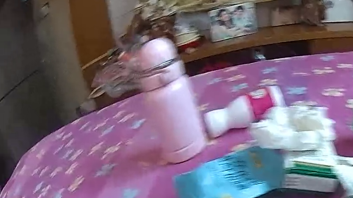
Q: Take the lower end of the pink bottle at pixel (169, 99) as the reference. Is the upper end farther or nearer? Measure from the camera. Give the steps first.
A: Ends: upper (153, 39); lower (190, 158)
Axis, lower to upper (right, down, forward): (-0.35, -0.92, -0.19)
Result: nearer
